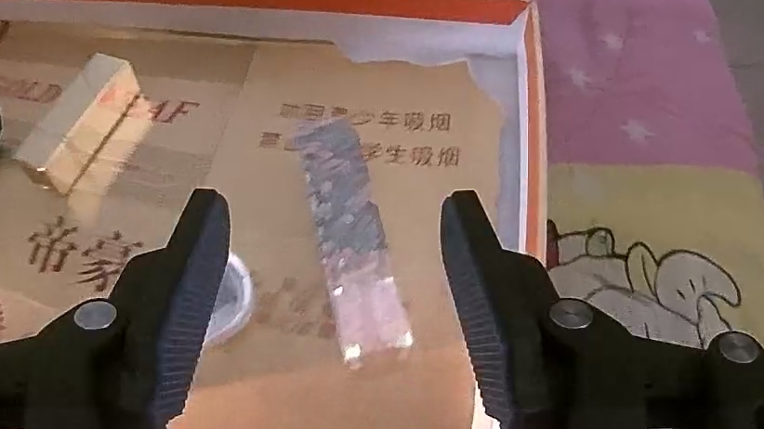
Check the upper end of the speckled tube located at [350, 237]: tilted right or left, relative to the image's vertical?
left

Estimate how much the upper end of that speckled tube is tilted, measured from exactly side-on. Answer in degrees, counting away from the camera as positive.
19

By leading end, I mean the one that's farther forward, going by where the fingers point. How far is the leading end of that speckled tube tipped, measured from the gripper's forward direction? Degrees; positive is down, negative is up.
-38

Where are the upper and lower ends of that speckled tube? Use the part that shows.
[319, 117] and [381, 356]

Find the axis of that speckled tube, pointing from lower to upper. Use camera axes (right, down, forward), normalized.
(-0.26, -0.91, 0.33)

